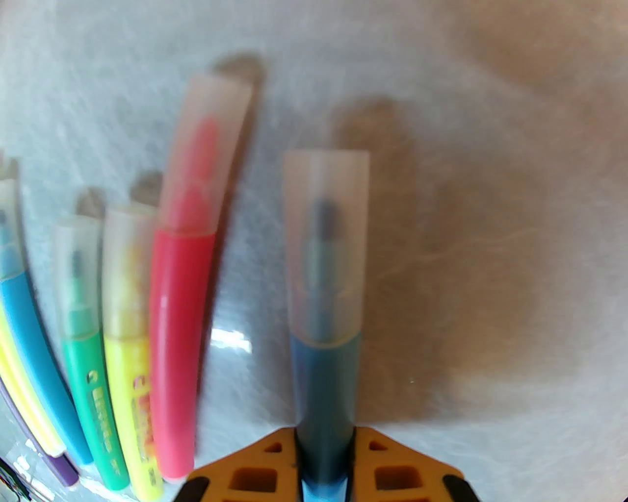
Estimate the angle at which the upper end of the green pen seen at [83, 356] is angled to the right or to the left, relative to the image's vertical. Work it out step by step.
Ends: upper [77, 216]; lower [118, 490]
Result: 8 deg left
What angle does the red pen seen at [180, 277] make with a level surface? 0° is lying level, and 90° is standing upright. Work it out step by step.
Ends: upper [222, 77]; lower [178, 480]
Axis, lower to upper (right, down, forward): [0.23, -0.96, -0.18]
Up: [-0.04, 0.25, -0.97]
Result: 4 deg
